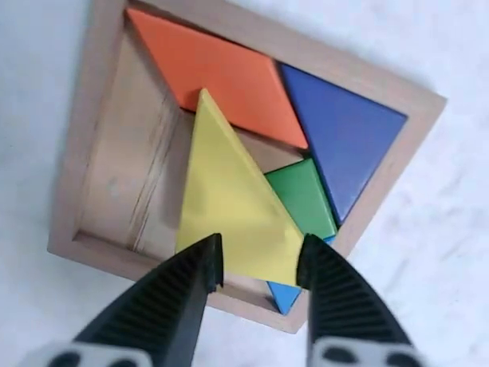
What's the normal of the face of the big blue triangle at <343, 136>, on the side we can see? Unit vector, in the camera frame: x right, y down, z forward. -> x=-0.02, y=0.41, z=-0.91
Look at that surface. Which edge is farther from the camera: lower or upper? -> the lower edge
